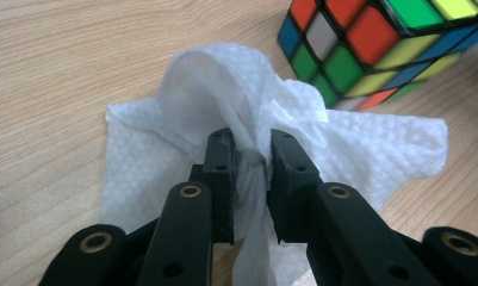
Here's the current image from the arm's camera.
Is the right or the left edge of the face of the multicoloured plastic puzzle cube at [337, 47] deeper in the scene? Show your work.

Normal (right, down, forward): [-0.87, 0.36, -0.34]
Result: The left edge

